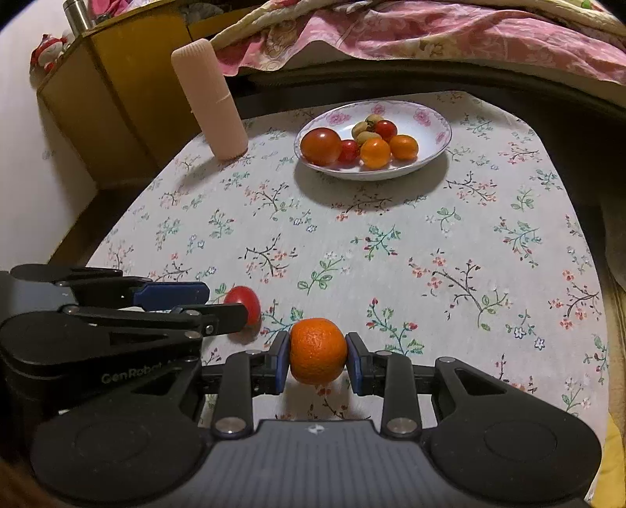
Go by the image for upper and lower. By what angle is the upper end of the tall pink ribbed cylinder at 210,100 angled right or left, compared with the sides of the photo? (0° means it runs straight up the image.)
24° left.
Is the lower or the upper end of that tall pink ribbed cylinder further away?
Lower.
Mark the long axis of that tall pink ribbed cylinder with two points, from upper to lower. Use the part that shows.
186,44 and 235,157
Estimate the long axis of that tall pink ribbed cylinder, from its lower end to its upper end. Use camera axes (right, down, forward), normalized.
[-0.22, -0.62, -0.75]
